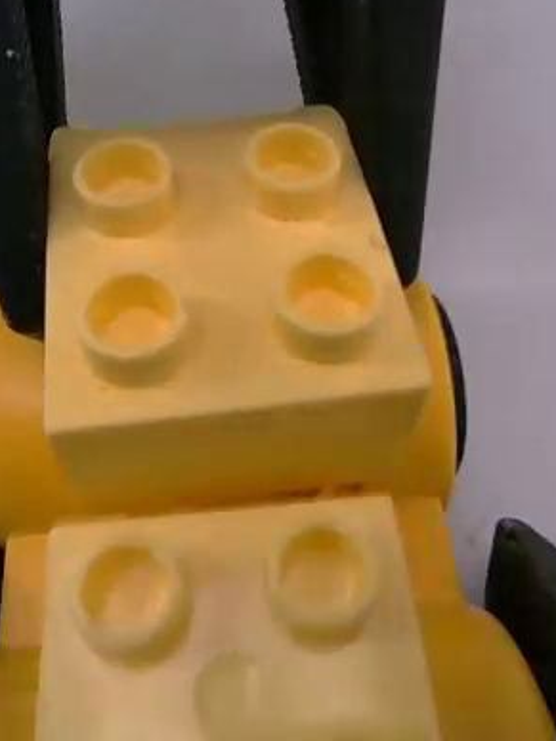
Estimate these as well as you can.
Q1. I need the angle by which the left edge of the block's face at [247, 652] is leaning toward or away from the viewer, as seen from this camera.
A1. Away by 4 degrees

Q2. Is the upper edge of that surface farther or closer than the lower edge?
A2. Farther

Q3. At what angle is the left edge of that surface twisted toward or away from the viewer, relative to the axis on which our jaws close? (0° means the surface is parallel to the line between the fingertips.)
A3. Away by 3 degrees

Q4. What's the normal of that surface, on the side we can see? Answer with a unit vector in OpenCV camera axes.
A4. [-0.03, -0.52, -0.85]

